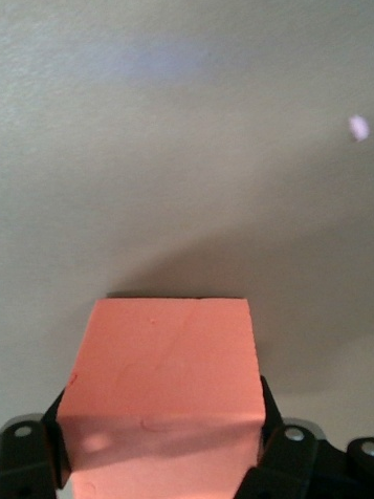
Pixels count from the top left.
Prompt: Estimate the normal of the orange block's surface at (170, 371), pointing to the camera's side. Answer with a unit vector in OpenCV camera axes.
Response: (-0.01, -0.88, -0.47)

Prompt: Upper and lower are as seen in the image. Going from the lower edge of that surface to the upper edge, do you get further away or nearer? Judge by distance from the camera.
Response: further away

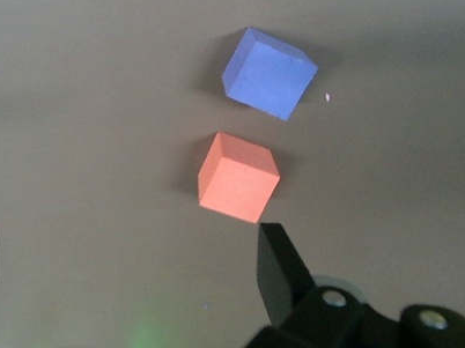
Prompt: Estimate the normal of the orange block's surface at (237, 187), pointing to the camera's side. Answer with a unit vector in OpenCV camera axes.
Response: (0.10, 0.50, -0.86)

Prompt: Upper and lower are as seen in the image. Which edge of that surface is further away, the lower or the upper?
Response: the lower edge

